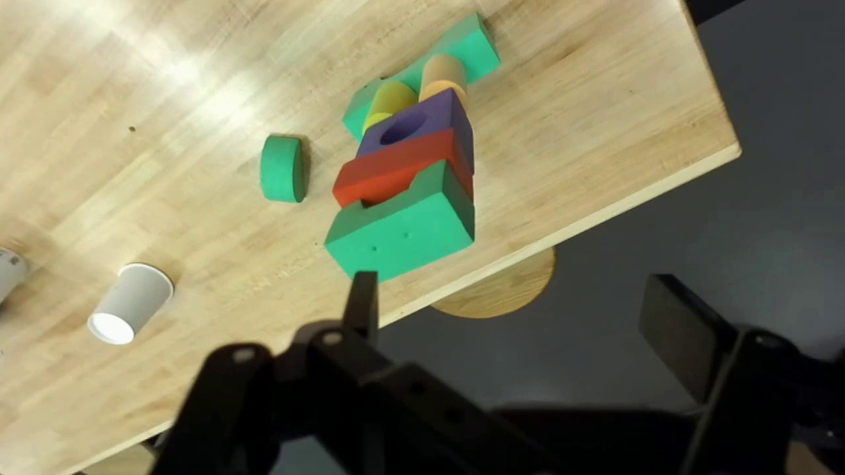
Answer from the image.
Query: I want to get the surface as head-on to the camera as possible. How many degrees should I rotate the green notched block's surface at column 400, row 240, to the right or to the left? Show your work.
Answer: Normal (right, down, forward): (-0.07, 0.59, -0.80)
Result: turn it 8° right
